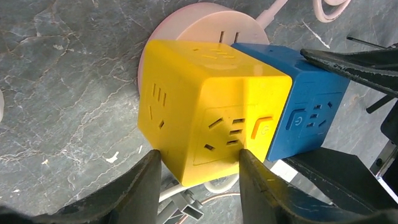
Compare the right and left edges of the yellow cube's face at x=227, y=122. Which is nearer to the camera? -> The left edge.
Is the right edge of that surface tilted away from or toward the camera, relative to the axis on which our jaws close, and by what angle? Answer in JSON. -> {"direction": "away", "degrees": 32}
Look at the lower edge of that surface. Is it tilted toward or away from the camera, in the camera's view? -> Away.
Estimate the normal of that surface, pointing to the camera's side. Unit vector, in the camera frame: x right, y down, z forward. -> (0.52, 0.41, -0.75)
